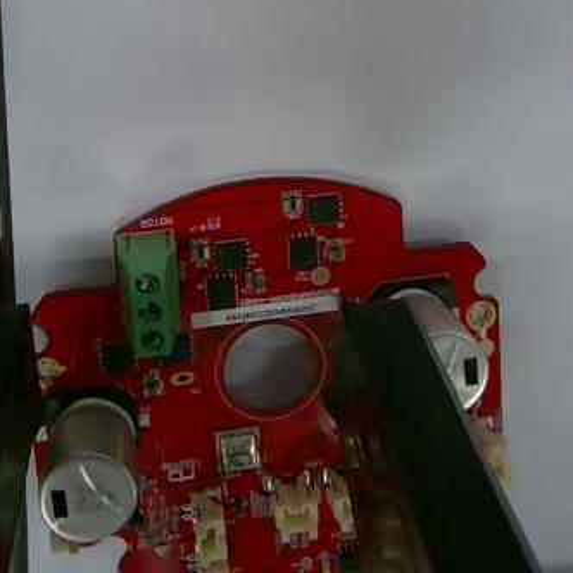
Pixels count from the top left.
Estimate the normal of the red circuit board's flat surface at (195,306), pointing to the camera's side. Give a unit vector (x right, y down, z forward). (0.20, 0.45, -0.87)
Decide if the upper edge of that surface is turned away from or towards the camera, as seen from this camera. towards the camera
